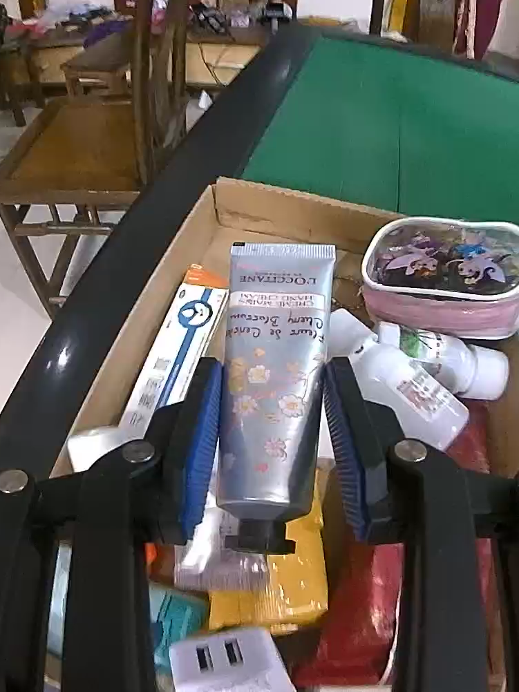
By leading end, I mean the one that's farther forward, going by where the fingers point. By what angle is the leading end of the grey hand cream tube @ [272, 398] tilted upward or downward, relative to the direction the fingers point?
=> 34° up
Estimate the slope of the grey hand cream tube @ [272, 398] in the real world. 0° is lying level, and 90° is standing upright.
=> 2°
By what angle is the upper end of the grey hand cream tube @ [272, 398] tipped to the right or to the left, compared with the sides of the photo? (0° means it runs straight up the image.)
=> 2° right
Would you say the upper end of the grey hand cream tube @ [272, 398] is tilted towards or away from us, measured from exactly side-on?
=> Away
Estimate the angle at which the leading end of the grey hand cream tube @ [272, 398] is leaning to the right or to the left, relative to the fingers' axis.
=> 3° right
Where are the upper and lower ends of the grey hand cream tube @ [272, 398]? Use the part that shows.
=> [278, 242] and [265, 553]
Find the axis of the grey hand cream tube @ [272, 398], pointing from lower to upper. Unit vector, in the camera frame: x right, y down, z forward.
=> (0.06, -0.87, 0.48)
